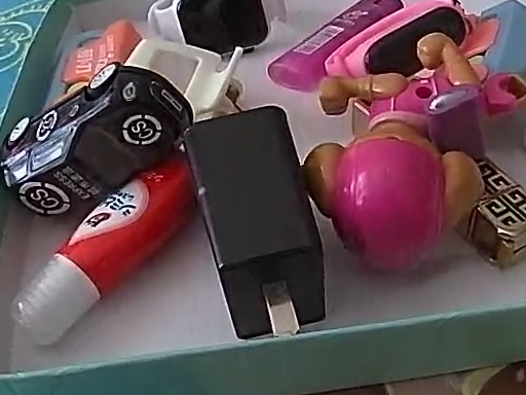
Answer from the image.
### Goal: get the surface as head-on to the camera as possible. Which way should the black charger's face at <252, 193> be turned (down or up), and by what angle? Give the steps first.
Normal (right, down, forward): (-0.13, -0.58, -0.80)
Result: turn it 36 degrees down

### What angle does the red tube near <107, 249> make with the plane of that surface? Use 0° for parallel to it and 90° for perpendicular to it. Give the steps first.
Ends: upper <192, 165>; lower <25, 336>
Axis, lower to upper (right, down, forward): (0.63, -0.65, 0.42)
Other normal: (-0.13, -0.58, -0.80)
Result: 2 degrees

